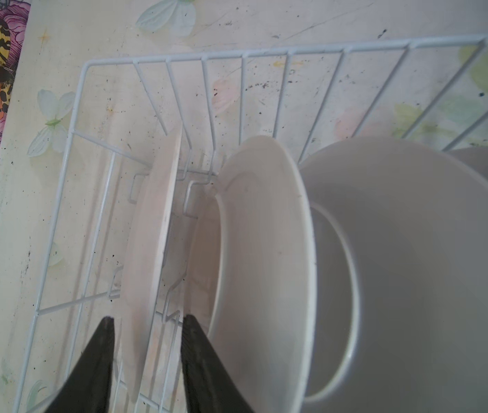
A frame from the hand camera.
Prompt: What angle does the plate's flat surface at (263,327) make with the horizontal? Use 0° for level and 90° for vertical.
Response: 50 degrees

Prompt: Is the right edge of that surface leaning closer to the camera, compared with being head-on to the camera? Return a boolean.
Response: True

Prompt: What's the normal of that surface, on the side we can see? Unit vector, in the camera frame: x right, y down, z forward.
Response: x=-0.77, y=-0.20, z=-0.61

